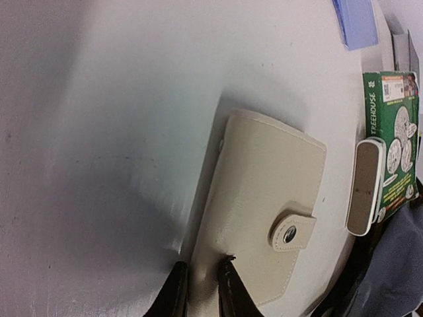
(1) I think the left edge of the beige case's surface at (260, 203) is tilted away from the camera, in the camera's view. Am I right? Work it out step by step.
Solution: Normal (right, down, forward): (0.51, 0.11, -0.85)
Result: no
